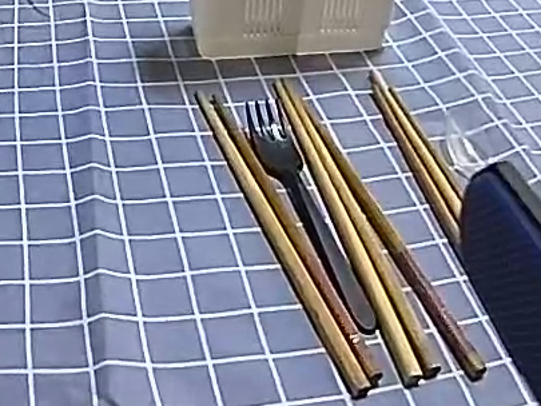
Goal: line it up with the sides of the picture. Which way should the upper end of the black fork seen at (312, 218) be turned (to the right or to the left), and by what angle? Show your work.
Ends: upper (251, 102); lower (372, 332)
Result: turn it to the right by 28 degrees
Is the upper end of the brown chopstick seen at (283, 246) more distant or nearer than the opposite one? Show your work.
Ends: upper (203, 95); lower (362, 395)
Axis, lower to upper (right, down, forward): [-0.36, -0.66, 0.66]
Result: more distant
